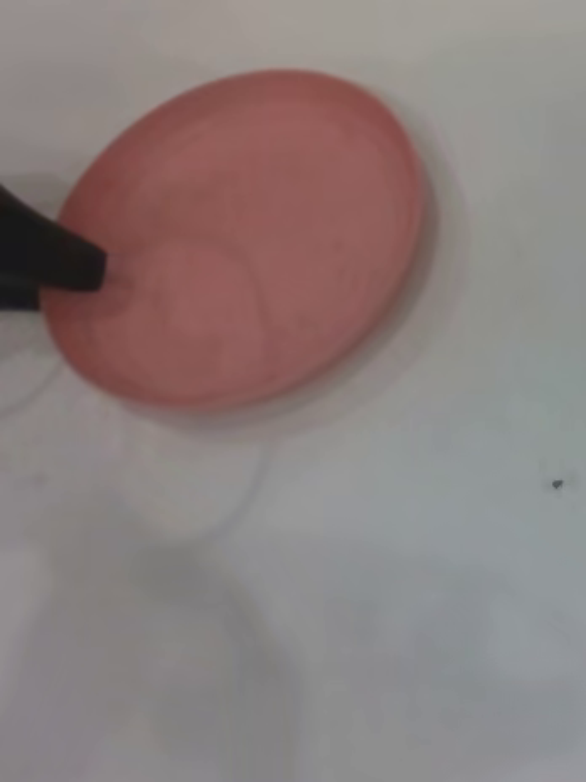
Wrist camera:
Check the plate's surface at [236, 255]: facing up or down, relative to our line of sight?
up
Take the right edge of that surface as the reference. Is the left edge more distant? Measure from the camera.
yes
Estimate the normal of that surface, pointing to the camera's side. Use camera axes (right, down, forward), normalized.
[-0.39, -0.43, -0.82]
